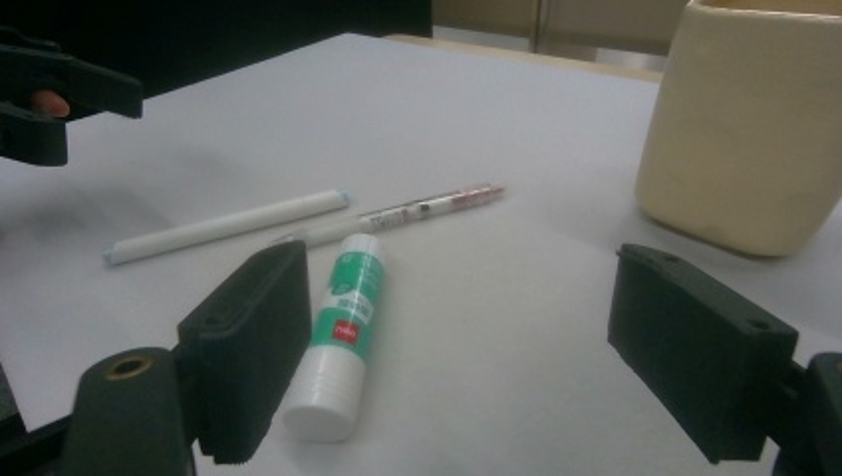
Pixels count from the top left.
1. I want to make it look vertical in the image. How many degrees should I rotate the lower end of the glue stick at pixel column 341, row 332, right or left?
turn it right by 14 degrees
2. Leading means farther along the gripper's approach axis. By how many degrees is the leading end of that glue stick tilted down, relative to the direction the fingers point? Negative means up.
-23
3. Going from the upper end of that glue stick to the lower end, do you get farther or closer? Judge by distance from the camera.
closer
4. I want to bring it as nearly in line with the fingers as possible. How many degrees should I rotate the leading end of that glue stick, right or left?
turn it left by 4 degrees
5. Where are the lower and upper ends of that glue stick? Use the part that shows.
column 314, row 442 and column 366, row 234
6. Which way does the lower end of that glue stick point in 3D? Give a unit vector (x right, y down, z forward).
(-0.06, 0.64, -0.77)
